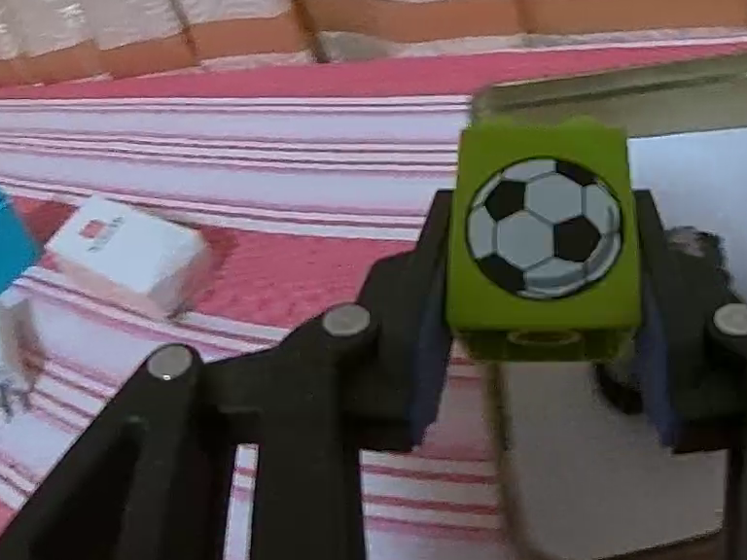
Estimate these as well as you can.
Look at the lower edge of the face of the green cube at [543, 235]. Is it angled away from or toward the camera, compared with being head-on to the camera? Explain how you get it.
Normal (right, down, forward): [-0.24, -0.31, -0.92]
Result: toward the camera
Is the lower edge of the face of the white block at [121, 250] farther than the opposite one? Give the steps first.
Normal (right, down, forward): [-0.18, -0.64, -0.74]
Result: no
